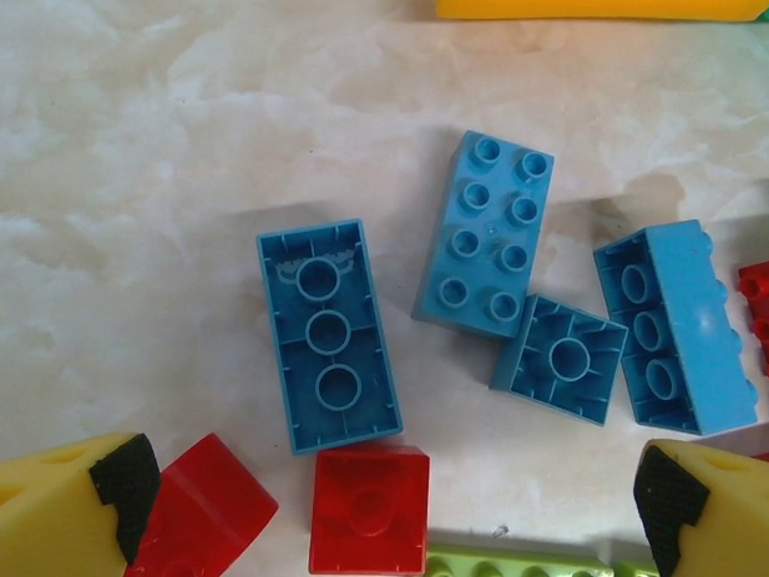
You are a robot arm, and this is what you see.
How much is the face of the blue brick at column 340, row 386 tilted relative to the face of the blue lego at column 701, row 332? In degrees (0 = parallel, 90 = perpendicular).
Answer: 1 deg
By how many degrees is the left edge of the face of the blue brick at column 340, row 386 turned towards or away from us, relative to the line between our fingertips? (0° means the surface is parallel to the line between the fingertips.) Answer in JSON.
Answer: {"direction": "towards", "degrees": 5}
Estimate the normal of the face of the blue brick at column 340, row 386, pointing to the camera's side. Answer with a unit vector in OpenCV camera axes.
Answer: (0.06, -0.16, -0.98)
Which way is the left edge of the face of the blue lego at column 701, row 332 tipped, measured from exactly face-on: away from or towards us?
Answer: Towards
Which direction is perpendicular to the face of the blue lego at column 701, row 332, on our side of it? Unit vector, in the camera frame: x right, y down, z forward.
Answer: (0.08, -0.16, -0.98)
